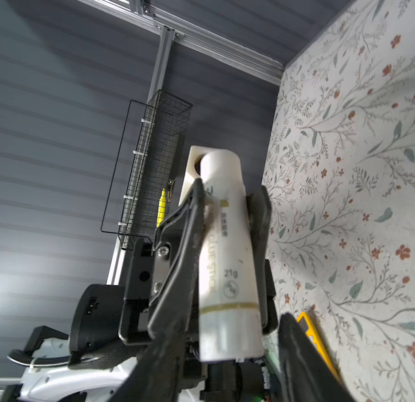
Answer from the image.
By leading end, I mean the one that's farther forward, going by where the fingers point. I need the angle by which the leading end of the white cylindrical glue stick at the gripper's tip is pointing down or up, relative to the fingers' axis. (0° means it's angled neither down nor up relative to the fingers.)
32 deg up.

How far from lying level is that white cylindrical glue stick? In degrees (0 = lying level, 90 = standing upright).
3 deg.

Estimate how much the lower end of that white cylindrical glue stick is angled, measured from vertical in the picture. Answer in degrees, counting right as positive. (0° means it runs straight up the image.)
1

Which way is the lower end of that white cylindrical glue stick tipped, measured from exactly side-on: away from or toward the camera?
Toward.

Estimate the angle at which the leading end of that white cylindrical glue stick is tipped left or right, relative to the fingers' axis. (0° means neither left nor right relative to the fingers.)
1 deg left.

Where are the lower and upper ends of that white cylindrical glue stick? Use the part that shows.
227,359 and 225,149

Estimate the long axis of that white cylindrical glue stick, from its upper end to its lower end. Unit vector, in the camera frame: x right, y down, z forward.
[-0.03, 0.86, -0.51]

